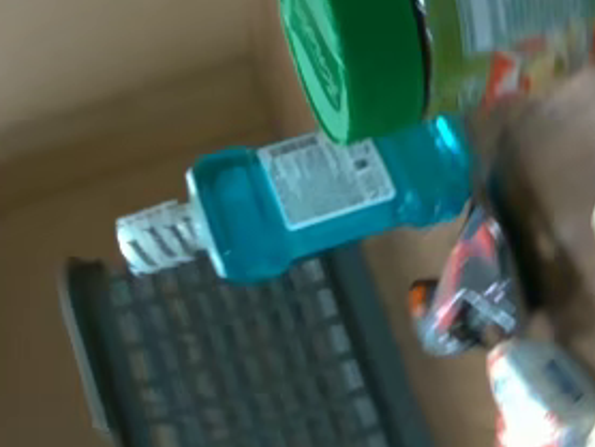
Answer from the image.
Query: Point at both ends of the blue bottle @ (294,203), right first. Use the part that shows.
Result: (472,161) and (119,245)
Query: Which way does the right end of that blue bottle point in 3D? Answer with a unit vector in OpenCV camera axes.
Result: [0.97, -0.23, 0.07]
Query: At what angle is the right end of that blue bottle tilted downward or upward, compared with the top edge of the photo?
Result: 13° upward
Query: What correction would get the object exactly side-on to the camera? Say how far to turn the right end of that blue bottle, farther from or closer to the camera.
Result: turn it 5° closer to the camera
